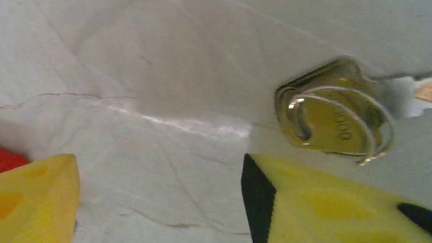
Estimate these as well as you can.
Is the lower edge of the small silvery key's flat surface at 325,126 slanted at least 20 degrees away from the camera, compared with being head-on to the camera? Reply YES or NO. YES
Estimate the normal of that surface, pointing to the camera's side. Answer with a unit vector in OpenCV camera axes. (-0.19, 0.49, -0.85)
